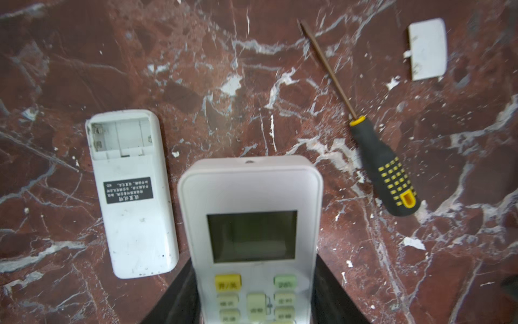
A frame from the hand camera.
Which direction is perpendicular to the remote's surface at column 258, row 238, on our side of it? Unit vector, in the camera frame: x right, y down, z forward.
(0.03, 0.33, -0.94)
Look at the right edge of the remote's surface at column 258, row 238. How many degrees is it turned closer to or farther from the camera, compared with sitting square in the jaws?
farther from the camera by 1 degree
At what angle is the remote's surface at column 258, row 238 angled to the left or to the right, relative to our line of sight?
to the right by 2 degrees
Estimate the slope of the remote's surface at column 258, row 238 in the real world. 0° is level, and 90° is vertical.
14 degrees
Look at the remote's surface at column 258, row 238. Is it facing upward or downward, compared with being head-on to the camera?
downward
